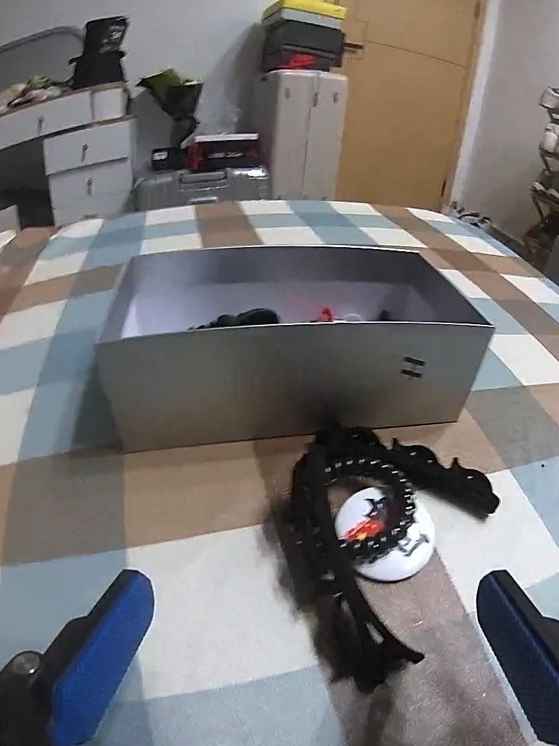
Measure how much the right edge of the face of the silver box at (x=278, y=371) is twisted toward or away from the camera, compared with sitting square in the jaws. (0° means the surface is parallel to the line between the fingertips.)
away by 12 deg

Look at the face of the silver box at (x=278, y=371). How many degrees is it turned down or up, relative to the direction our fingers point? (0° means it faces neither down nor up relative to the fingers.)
down by 34 deg

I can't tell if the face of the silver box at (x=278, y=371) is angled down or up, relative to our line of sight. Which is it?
down

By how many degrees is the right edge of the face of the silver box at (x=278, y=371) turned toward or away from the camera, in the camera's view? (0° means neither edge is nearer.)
away by 11 deg

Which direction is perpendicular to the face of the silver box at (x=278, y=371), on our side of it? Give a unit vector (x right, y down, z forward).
(0.15, 0.60, -0.79)

